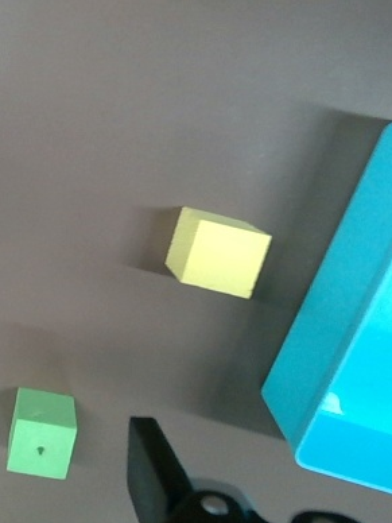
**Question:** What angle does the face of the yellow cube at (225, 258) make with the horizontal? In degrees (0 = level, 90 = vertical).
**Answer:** 2 deg

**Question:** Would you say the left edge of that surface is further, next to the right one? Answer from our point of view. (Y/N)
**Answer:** N

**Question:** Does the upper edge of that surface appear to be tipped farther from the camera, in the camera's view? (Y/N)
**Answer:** N

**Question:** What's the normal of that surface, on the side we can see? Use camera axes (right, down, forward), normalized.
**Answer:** (0.25, 0.26, -0.93)

